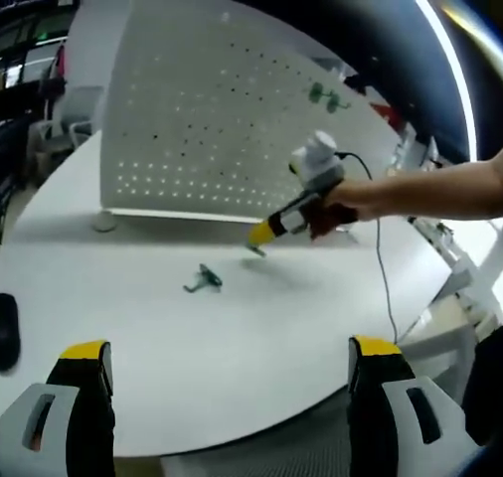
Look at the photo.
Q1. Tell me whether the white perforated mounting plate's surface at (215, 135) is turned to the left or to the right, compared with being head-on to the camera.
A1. right

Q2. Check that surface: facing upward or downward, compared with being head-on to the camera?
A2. down

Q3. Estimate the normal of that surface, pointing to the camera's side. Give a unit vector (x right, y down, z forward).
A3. (0.37, 0.65, -0.67)

